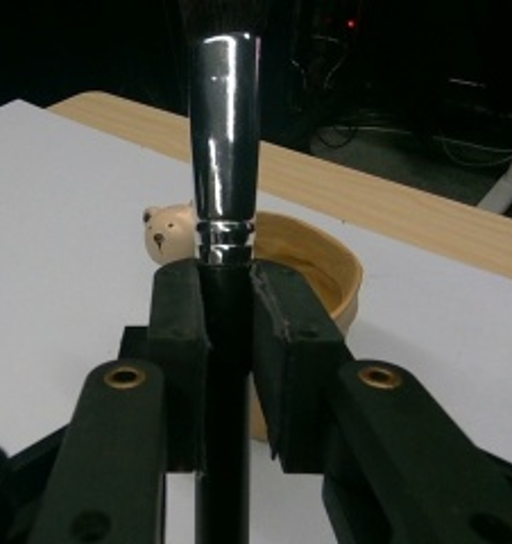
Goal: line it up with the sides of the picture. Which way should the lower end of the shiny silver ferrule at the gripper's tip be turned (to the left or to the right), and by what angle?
0°

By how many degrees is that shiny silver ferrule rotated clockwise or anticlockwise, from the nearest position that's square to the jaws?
2° anticlockwise

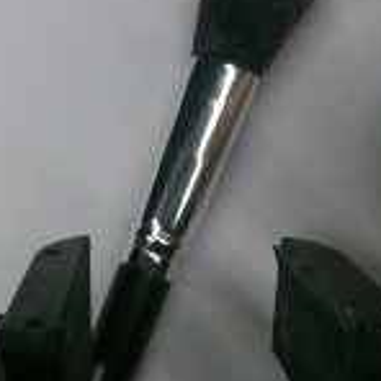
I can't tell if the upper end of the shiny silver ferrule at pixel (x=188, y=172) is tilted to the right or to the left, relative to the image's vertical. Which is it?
right

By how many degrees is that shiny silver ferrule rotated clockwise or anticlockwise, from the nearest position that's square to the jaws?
22° clockwise

